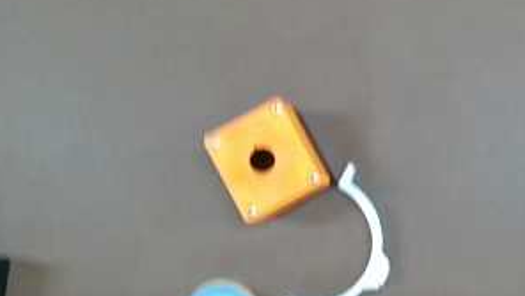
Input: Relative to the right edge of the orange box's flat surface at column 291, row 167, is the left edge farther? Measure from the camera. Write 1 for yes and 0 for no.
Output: 1
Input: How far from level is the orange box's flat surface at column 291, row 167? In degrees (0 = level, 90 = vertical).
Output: 1 degree
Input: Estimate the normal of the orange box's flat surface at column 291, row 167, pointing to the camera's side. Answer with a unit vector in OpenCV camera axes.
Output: x=-0.31, y=-0.06, z=-0.95
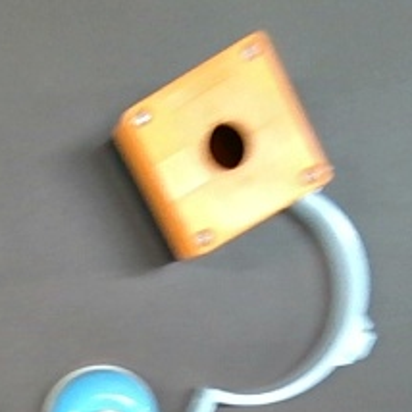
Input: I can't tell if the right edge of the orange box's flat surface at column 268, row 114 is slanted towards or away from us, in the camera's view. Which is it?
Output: away from us
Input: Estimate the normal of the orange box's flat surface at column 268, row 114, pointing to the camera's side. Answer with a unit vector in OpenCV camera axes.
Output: x=0.26, y=-0.13, z=-0.96
